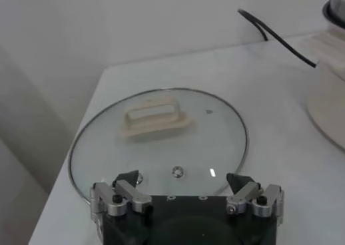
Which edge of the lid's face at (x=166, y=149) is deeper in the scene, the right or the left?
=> Left
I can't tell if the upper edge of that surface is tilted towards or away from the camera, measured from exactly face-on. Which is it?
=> Away
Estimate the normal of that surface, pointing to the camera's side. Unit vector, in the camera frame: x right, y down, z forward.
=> (-0.12, -0.76, -0.63)
